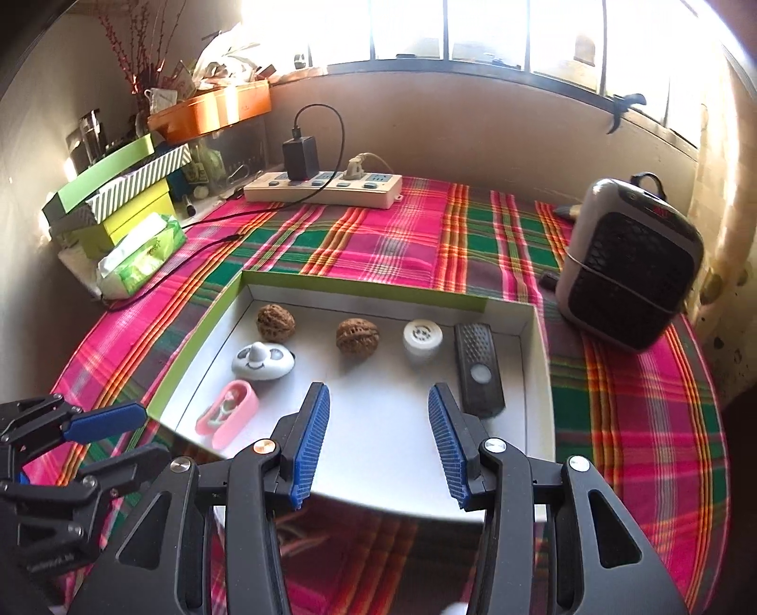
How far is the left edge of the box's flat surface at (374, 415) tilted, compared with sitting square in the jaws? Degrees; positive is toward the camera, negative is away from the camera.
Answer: -3
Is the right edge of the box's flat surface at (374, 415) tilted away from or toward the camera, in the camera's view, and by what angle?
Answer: 3° toward
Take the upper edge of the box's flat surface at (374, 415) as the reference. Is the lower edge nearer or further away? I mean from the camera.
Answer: Nearer
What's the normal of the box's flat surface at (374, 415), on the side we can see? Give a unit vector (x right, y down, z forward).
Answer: x=-0.04, y=-0.69, z=-0.72
